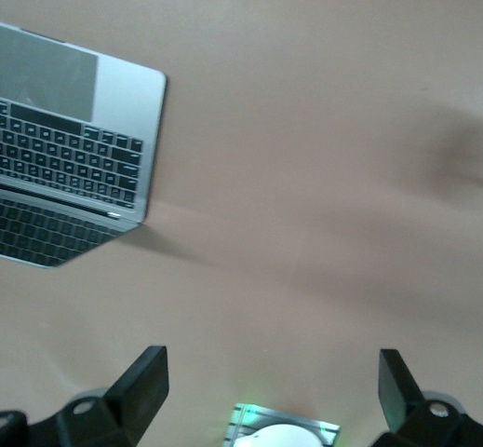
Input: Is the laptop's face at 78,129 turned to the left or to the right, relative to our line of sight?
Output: left
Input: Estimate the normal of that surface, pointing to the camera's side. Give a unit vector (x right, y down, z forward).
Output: x=-0.14, y=0.32, z=-0.93
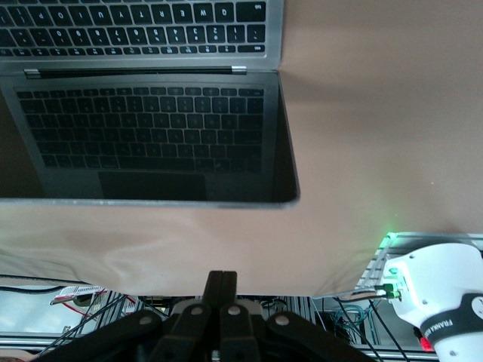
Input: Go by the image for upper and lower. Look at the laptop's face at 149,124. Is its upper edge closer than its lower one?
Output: no
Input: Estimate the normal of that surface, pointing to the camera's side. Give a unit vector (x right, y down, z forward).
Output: x=-0.05, y=-0.76, z=-0.65
